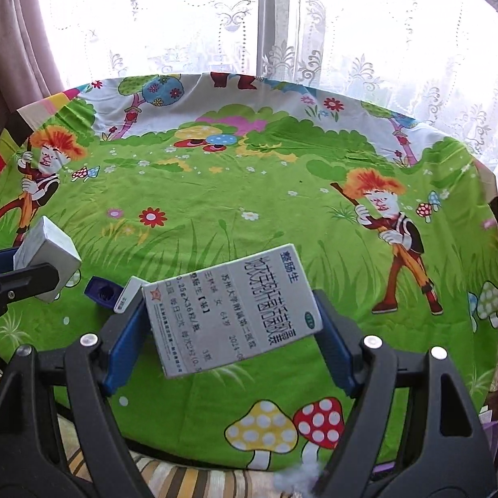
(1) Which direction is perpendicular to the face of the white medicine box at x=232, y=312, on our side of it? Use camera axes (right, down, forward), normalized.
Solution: (0.05, -0.32, -0.95)
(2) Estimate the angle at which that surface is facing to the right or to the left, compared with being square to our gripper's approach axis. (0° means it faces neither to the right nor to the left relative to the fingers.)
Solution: 1 degree left
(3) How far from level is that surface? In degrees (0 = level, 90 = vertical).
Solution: 14 degrees
